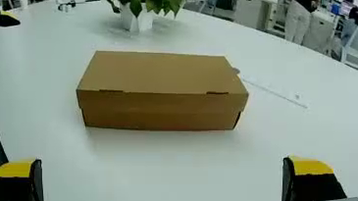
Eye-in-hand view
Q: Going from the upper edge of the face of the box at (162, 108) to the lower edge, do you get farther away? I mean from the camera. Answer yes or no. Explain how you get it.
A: Normal (right, down, forward): x=0.10, y=0.64, z=-0.76
Result: yes
